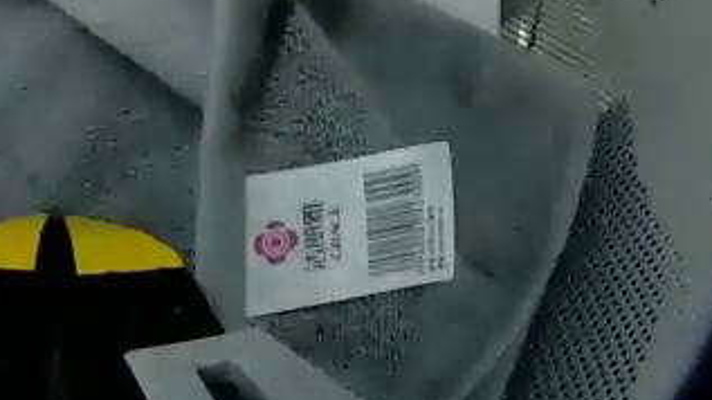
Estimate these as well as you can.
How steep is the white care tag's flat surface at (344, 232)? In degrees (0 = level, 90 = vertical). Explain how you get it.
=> Normal (right, down, forward): x=0.35, y=-0.24, z=-0.91
Up: x=0.43, y=-0.32, z=-0.84
Result: 8 deg
